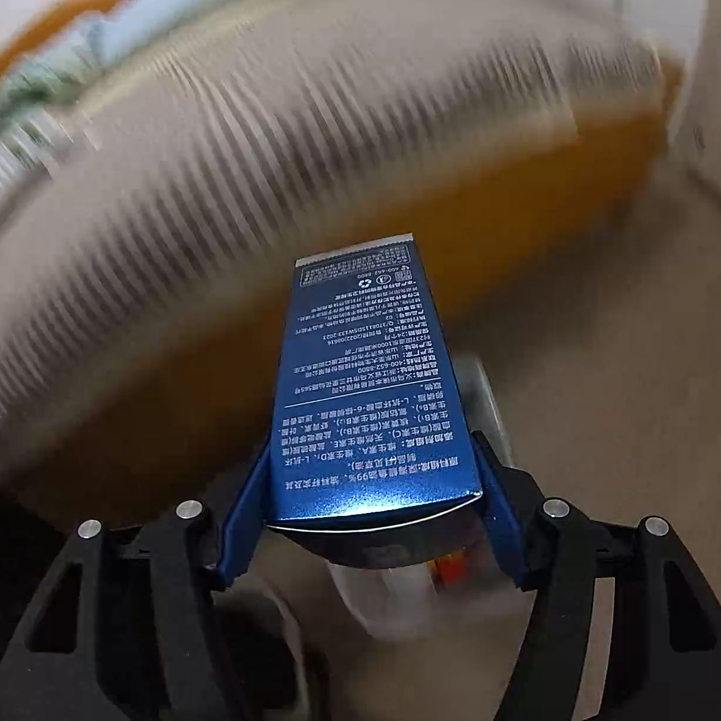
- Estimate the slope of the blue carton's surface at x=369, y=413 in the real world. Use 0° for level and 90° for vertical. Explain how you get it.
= Normal (right, down, forward): x=-0.21, y=-0.64, z=-0.74
Up: x=-0.22, y=-0.41, z=-0.88
Result: 16 deg
